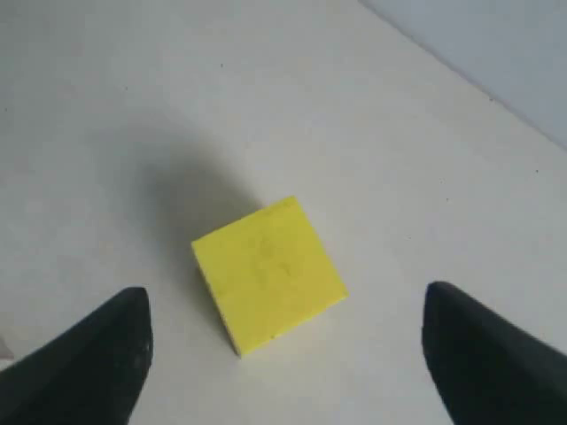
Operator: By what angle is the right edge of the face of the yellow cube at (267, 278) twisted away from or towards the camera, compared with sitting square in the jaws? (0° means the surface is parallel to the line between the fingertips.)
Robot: away by 1°
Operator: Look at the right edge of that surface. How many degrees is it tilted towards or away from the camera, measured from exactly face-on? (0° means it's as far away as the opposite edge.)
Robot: away by 1°
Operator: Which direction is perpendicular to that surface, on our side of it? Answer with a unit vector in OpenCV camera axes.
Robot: (0.05, -0.24, -0.97)
